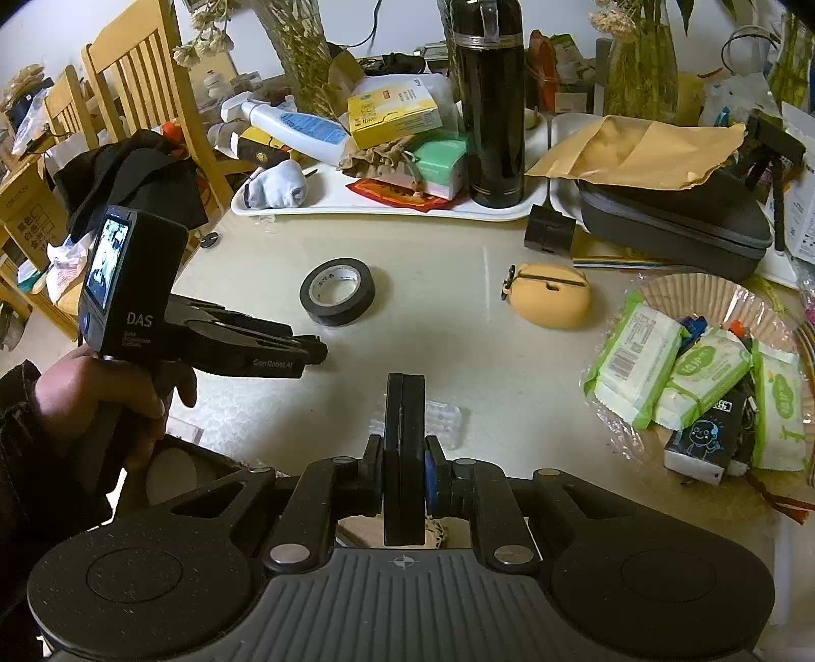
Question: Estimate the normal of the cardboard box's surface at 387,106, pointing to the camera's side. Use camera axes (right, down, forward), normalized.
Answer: [-0.25, -0.49, -0.84]

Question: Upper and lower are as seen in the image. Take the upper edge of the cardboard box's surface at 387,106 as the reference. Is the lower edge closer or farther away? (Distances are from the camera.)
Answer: Closer.

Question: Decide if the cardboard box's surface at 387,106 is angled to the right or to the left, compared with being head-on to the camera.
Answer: To the left.

